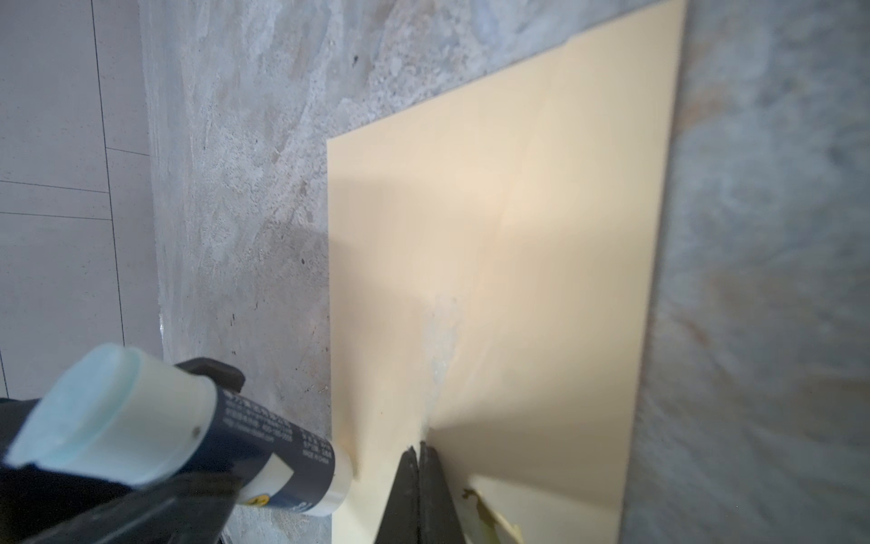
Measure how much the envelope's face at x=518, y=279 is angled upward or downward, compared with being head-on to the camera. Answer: Down by 3 degrees.
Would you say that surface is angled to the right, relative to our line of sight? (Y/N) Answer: N
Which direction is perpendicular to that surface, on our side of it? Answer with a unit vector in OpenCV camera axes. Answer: (-0.64, 0.03, -0.77)
